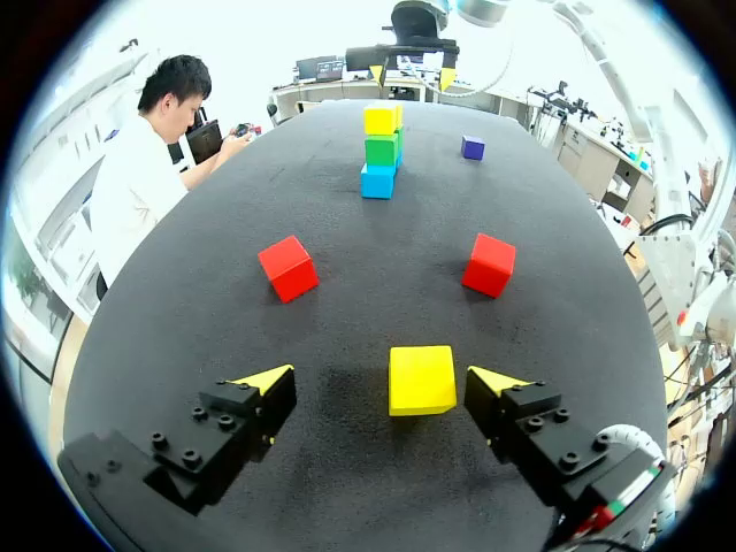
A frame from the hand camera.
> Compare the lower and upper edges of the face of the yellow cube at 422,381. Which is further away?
upper
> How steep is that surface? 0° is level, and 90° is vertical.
3°
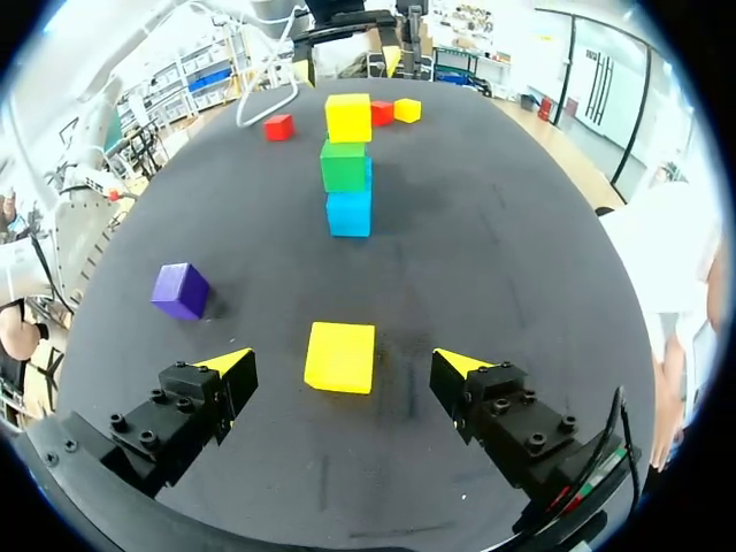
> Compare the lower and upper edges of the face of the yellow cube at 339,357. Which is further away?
upper
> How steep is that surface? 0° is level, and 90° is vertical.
2°
